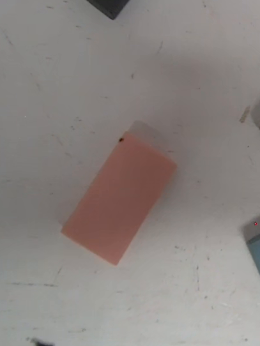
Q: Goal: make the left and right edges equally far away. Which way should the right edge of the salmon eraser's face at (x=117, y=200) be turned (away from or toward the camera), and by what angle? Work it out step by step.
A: Normal (right, down, forward): [-0.06, -0.01, -1.00]
Result: turn it 5° away from the camera
